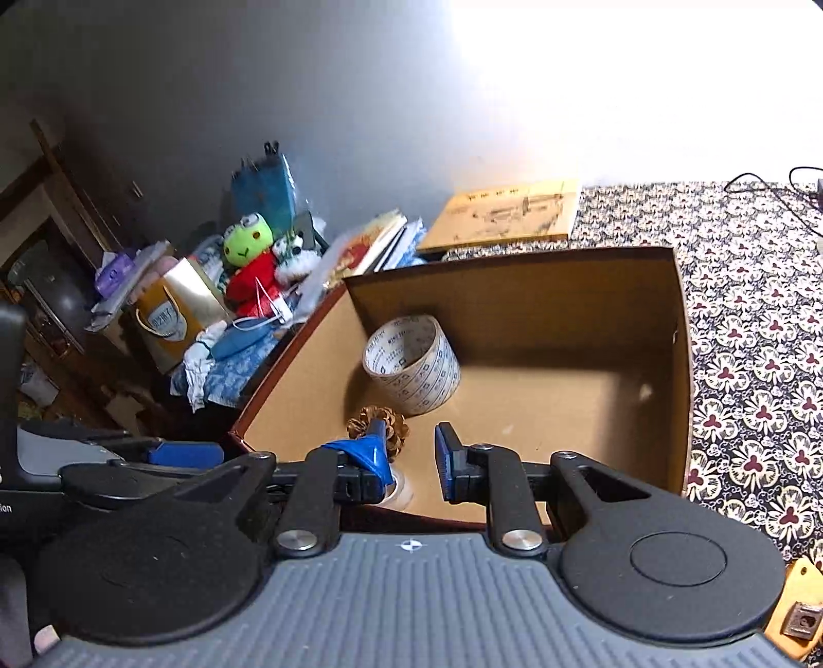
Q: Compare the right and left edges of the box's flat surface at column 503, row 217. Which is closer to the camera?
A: right
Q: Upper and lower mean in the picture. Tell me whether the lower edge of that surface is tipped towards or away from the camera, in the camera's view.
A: towards
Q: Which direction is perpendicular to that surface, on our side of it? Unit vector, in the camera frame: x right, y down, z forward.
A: (-0.43, -0.68, -0.60)
